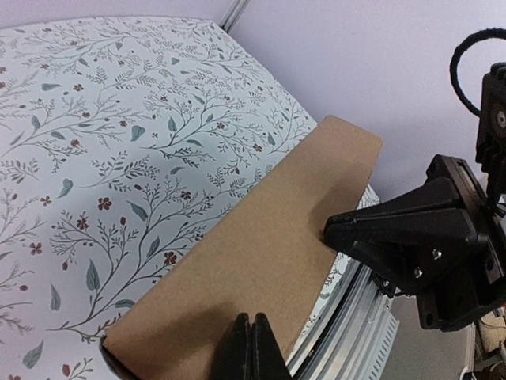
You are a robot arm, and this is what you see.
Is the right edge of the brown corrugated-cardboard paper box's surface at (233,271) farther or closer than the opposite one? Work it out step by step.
Normal (right, down, forward): [0.34, -0.62, -0.70]
Result: Farther
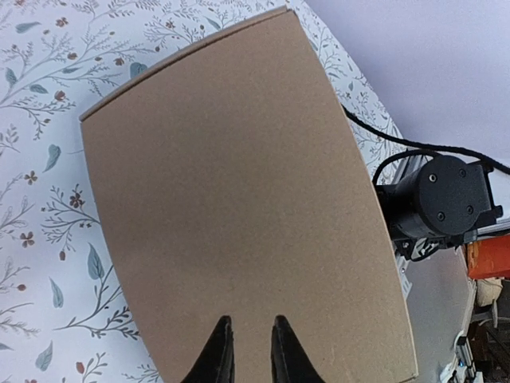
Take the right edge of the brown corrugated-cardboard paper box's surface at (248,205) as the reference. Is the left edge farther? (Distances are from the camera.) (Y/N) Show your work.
Normal (right, down, forward): [-0.28, 0.00, -0.96]
Result: Y
